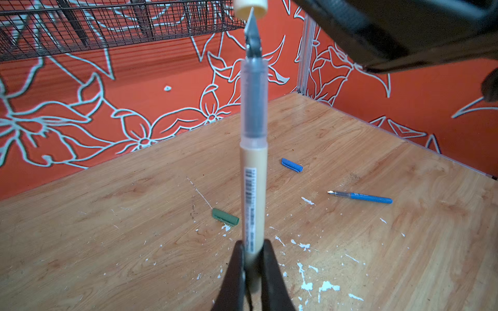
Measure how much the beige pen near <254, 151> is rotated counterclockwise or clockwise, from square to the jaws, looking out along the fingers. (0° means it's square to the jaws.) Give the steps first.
Ends: upper <255, 11>; lower <253, 292>
Axis, lower to upper (right, down, forward): [0.00, -0.95, -0.31]
Fingers: [0.01, -0.48, 0.88]
Result: 0°

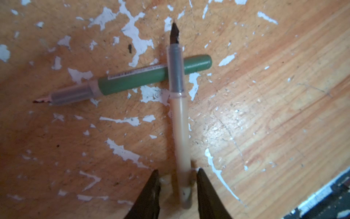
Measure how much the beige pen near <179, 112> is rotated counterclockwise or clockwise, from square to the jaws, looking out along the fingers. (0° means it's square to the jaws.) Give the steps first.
Ends: upper <172, 23>; lower <187, 208>
Axis, lower to upper (right, down, forward): [-0.09, -0.97, -0.20]
Fingers: [0.01, -0.48, 0.88]
Result: counterclockwise by 5°

